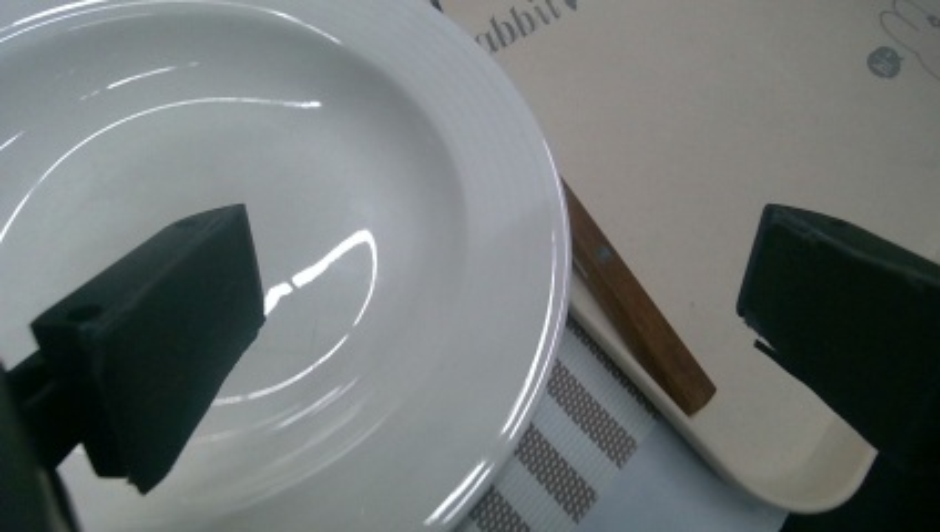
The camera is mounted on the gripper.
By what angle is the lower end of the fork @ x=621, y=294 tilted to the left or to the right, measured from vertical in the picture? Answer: right by 33 deg
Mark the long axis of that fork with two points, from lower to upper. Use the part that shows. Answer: x=697, y=412 and x=552, y=188
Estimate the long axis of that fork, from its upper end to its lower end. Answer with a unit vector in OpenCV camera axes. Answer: x=0.49, y=0.84, z=-0.22
